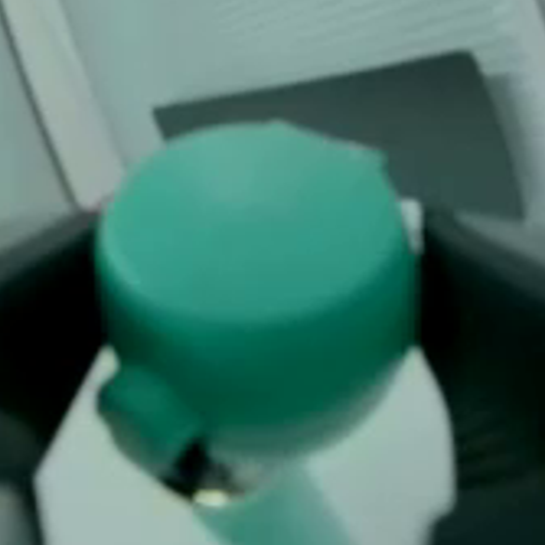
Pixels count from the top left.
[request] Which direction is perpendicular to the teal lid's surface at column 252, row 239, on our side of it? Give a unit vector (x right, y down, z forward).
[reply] (0.02, -0.38, -0.92)
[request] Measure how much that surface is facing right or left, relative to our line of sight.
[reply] 0°
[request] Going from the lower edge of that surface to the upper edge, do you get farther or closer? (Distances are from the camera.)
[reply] Farther
